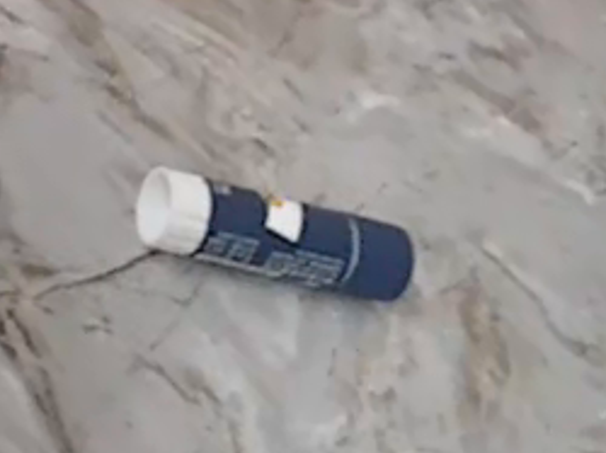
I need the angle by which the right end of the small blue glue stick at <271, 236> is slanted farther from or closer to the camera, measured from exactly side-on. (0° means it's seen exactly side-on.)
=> 30 deg farther from the camera.
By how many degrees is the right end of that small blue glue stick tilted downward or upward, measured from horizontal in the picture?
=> 14 deg downward.
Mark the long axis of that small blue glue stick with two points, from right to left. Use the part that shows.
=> <412, 272> and <135, 201>
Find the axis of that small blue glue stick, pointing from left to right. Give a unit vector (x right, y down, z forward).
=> (0.84, 0.19, 0.51)
